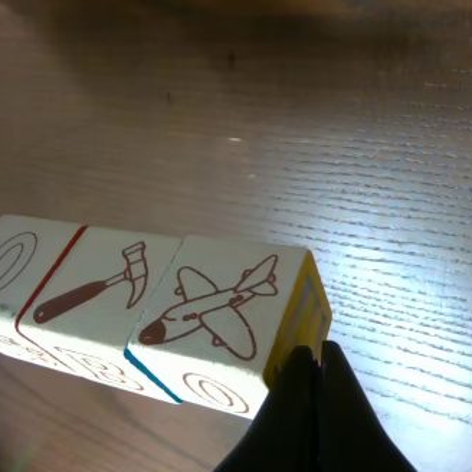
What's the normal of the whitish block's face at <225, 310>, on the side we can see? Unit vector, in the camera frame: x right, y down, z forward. (-0.29, -0.63, -0.72)
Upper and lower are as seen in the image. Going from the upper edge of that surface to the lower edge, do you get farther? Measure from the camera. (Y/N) N
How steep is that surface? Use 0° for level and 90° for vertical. 59 deg.
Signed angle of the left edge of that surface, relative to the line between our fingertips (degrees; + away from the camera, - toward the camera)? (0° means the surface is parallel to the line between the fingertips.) 11
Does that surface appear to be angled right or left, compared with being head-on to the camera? Left.
